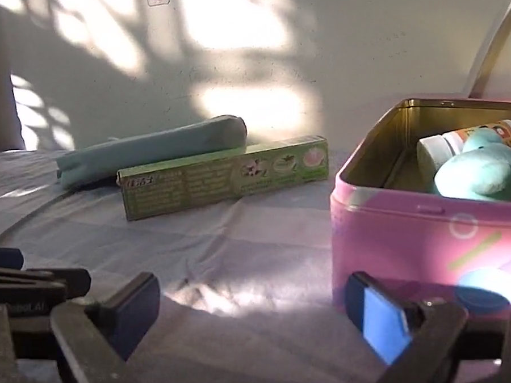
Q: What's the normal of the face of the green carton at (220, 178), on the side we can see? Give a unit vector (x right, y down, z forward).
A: (0.37, 0.24, -0.90)
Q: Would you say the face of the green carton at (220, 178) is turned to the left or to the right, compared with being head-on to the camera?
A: to the right
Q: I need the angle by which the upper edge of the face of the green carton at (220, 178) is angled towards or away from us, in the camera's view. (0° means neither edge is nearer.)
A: 13° towards us
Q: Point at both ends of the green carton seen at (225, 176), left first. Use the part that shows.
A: (121, 197) and (329, 155)
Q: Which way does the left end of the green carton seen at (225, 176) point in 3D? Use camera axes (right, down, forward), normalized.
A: (-0.92, 0.21, -0.33)
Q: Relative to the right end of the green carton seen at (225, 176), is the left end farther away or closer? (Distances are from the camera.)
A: closer
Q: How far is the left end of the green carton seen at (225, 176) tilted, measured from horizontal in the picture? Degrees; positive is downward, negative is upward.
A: 12
